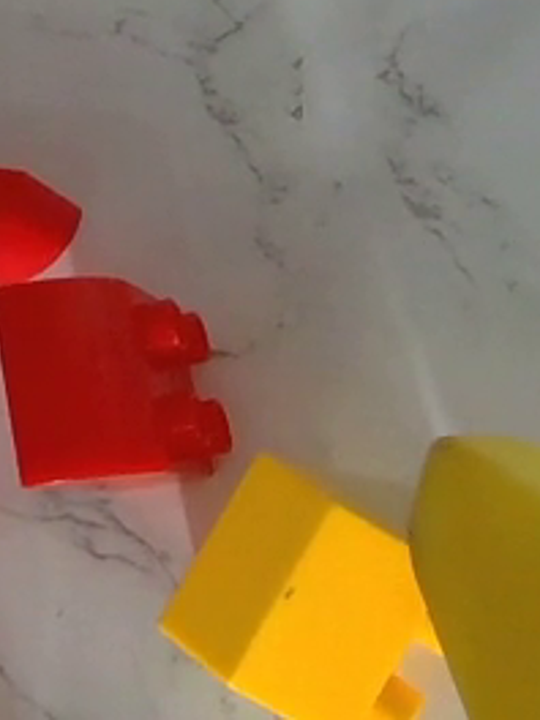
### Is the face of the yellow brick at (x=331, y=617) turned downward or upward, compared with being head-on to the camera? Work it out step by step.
Normal (right, down, forward): (0.48, 0.30, -0.83)
Result: Downward

